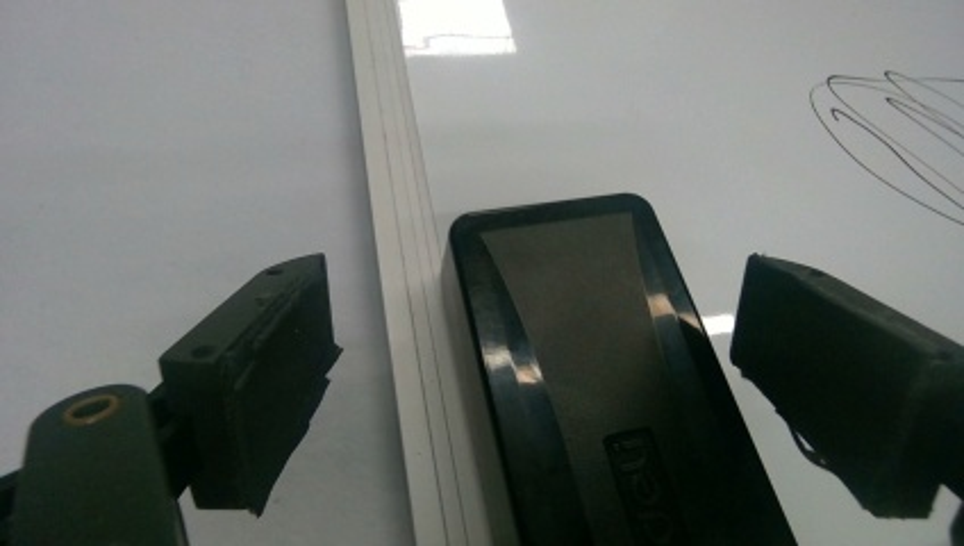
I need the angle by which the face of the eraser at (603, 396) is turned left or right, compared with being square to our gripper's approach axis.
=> 7 deg right
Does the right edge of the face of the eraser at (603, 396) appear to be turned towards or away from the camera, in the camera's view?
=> away
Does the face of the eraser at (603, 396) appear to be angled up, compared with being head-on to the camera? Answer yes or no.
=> yes
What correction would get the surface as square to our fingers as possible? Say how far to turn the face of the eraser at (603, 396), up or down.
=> turn it 44 deg down
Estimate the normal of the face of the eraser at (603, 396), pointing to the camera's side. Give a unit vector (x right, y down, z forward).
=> x=0.09, y=-0.44, z=-0.89
